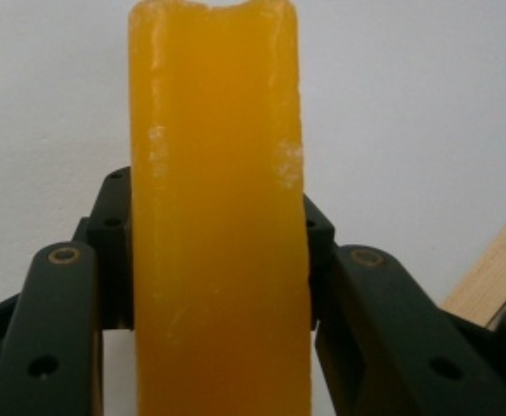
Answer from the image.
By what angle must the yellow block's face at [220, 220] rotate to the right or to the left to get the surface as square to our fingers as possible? turn it 1 deg left
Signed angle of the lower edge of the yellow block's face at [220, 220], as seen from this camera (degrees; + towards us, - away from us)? -3
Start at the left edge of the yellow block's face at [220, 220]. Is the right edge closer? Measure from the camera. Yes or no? no
